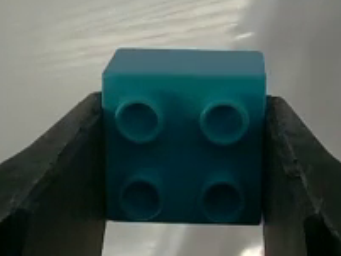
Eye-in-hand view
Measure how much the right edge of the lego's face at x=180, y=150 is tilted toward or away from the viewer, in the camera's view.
Toward the viewer by 4 degrees.
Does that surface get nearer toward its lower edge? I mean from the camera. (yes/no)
No.
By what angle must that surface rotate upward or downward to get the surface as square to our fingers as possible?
Turn it downward by 38 degrees.
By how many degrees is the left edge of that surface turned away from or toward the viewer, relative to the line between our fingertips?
Away from the viewer by 1 degree.
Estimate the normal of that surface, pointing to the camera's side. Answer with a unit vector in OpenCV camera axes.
(-0.08, 0.35, -0.93)
